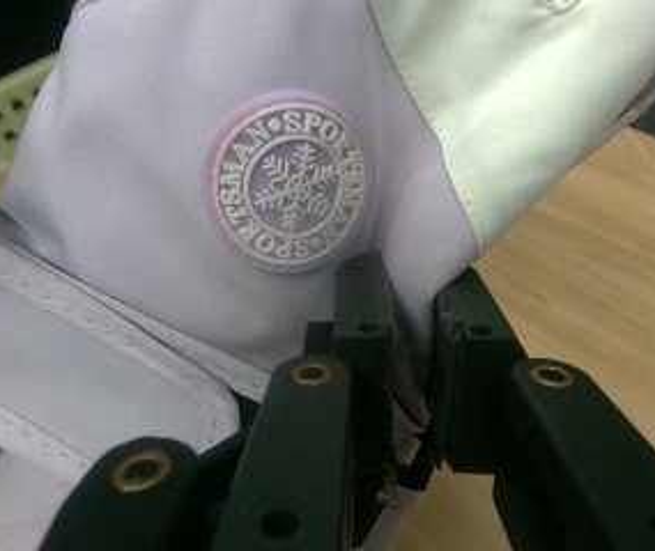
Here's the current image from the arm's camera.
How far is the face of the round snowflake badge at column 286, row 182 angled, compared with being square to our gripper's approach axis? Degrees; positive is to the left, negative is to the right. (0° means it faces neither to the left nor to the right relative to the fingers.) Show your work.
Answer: Normal (right, down, forward): [0.12, 0.33, -0.94]
Fingers: [0.04, -0.31, 0.95]
Result: -10
